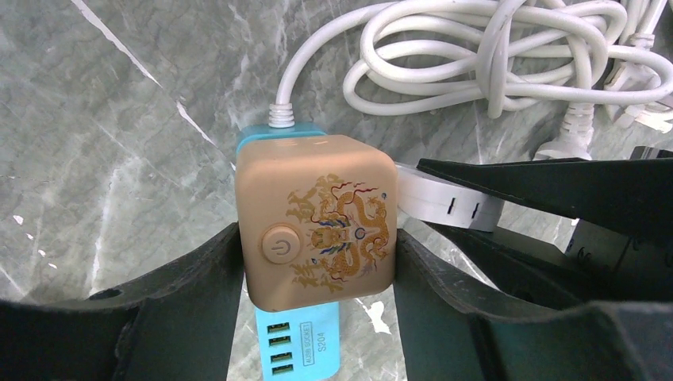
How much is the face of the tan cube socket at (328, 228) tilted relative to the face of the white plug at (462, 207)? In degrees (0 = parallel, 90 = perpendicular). 6 degrees
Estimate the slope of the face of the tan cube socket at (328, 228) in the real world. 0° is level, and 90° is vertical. 5 degrees
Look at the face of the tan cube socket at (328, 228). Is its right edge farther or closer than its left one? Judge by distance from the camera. Farther
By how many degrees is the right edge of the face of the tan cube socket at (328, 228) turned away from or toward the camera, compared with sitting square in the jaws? 12 degrees away
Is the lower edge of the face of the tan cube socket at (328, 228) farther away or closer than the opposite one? Farther away
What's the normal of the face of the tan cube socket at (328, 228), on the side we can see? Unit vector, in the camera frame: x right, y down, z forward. [0.21, 0.24, -0.95]
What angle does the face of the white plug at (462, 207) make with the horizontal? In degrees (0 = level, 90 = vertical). 3 degrees
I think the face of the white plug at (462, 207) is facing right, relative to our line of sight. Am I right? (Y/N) Y
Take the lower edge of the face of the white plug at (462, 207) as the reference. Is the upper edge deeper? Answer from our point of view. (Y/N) N
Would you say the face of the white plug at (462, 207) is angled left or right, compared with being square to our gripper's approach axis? Right
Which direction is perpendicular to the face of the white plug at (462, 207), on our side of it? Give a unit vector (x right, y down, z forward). [0.29, 0.28, -0.91]
